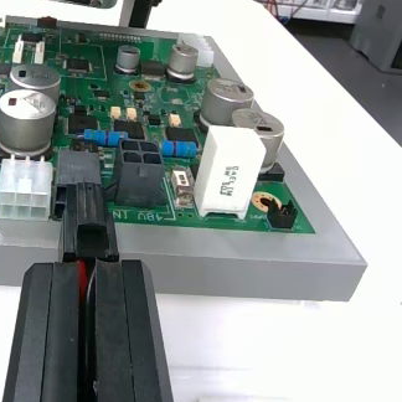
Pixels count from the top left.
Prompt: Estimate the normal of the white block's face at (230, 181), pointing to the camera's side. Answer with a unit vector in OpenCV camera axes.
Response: x=0.24, y=0.63, z=-0.74

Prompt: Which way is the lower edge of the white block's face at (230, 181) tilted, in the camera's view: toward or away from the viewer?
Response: away from the viewer

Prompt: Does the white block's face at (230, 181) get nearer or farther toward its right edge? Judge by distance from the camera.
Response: farther

